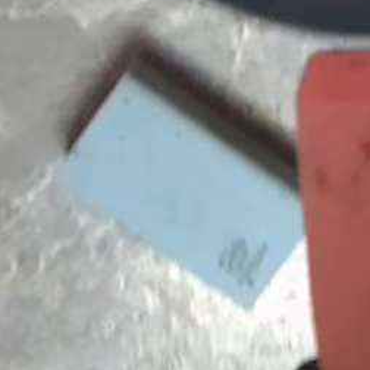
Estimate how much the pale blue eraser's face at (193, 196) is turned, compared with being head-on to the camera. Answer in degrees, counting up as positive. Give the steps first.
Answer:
Normal (right, down, forward): [-0.18, 0.45, -0.87]
Result: -28
